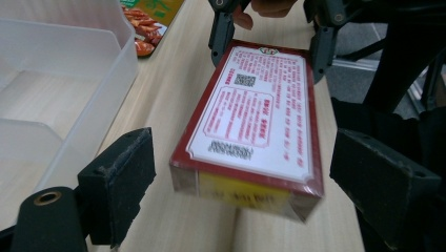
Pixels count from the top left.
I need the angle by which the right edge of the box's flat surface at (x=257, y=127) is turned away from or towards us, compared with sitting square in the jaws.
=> Away by 2°.
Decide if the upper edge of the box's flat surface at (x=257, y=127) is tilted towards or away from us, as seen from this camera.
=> Away.
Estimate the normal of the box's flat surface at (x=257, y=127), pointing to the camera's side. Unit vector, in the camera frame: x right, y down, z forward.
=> (0.04, -0.70, -0.71)
